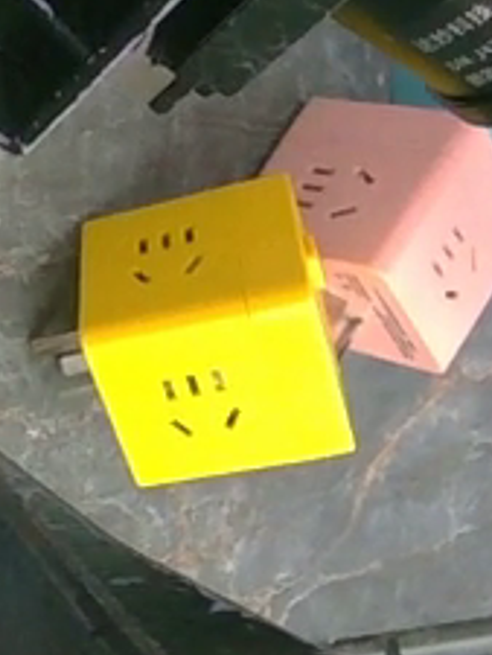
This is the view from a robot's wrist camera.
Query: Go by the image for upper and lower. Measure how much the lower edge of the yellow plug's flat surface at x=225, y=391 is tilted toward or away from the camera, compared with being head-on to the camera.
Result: 39 degrees away from the camera.
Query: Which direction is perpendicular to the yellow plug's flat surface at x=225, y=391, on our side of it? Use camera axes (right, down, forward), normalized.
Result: [0.08, 0.59, -0.80]
